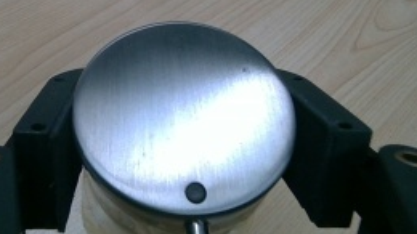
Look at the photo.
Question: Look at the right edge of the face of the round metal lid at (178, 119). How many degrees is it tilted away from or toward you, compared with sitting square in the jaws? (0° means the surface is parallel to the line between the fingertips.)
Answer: 0 degrees

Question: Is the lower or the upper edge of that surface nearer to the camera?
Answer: lower

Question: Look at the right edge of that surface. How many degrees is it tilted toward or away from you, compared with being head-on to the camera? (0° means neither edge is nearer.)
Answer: 7 degrees away

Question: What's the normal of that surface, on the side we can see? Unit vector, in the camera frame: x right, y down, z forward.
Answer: (0.17, -0.50, -0.85)

